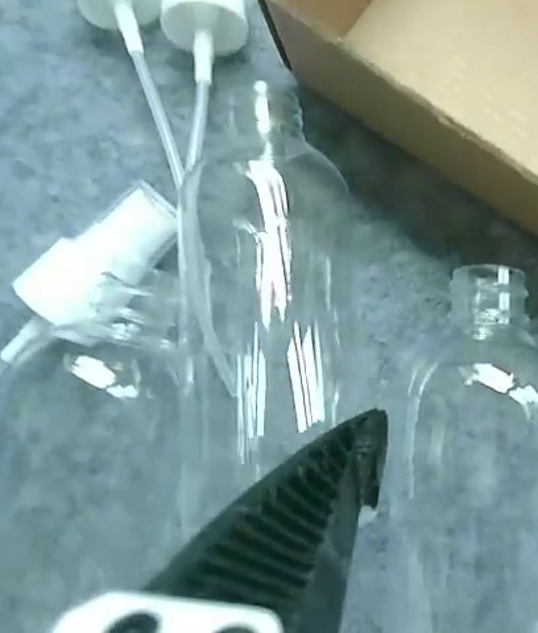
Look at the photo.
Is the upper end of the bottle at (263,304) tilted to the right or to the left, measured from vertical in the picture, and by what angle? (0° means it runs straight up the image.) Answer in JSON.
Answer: {"direction": "right", "degrees": 4}
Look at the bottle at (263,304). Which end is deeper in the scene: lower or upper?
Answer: Upper
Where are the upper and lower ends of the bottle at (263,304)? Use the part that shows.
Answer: (276,82) and (249,524)
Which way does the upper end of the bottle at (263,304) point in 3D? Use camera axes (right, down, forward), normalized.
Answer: (0.06, -0.99, 0.15)
